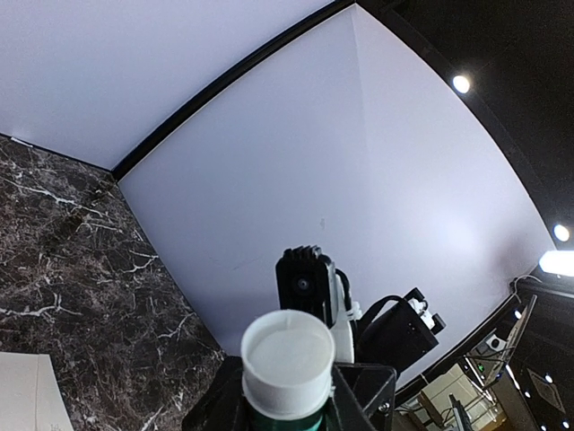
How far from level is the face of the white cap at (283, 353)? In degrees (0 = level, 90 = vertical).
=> 62°
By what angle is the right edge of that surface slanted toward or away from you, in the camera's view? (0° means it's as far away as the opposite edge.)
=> 0°
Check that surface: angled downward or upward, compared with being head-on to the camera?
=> upward
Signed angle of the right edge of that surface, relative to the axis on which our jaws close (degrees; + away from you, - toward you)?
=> 1
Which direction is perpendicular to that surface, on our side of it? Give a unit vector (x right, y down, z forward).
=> x=0.01, y=-0.71, z=-0.71
